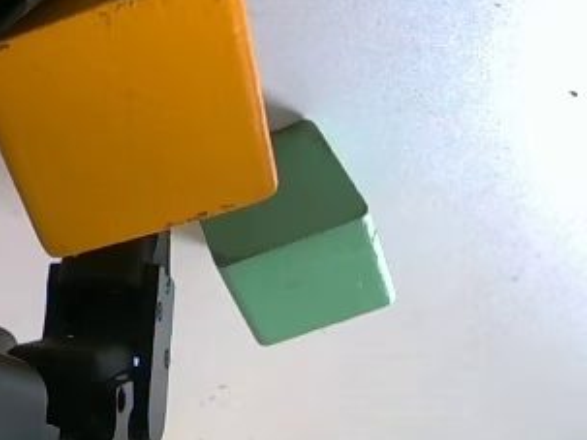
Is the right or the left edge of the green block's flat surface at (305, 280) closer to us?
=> left
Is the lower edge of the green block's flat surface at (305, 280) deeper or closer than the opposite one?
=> deeper
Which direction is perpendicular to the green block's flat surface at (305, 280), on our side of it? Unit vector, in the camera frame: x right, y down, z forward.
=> [0.35, 0.64, -0.69]
